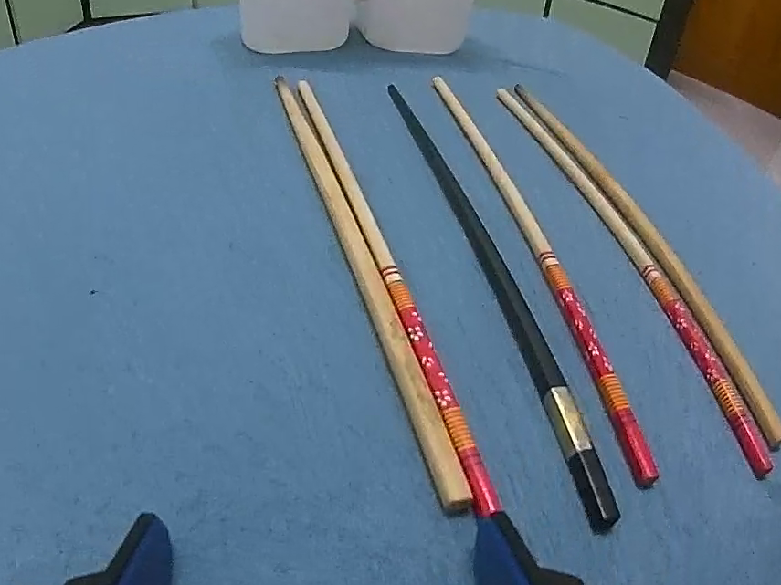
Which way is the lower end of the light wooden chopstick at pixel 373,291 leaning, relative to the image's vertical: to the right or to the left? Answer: Right
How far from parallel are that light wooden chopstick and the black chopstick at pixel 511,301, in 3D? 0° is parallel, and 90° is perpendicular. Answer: 5 deg
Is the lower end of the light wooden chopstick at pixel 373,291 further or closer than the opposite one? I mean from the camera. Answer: Closer
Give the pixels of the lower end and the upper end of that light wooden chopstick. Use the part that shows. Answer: 459,511 and 278,76
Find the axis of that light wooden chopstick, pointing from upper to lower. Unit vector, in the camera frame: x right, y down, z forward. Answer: [0.30, 0.69, -0.66]
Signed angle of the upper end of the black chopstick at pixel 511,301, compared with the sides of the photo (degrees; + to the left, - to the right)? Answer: 27
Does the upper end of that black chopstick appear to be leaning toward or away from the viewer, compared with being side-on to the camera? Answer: Away
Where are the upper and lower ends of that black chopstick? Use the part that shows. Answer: 389,86 and 609,528
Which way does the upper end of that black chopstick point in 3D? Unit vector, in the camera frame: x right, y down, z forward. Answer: [-0.22, -0.69, 0.69]
